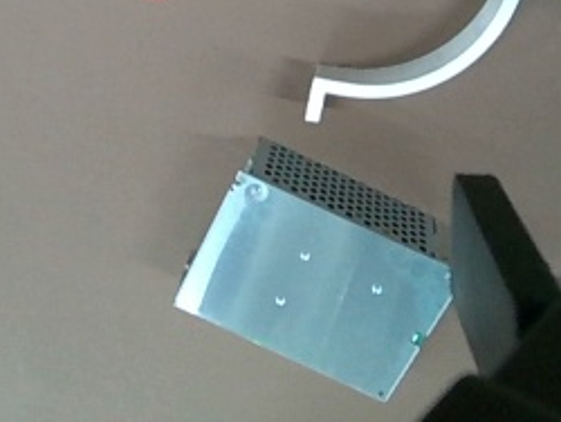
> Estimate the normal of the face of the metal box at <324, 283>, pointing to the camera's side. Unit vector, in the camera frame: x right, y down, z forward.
(-0.12, 0.58, -0.81)
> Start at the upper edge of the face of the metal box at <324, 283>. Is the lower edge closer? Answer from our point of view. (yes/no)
No
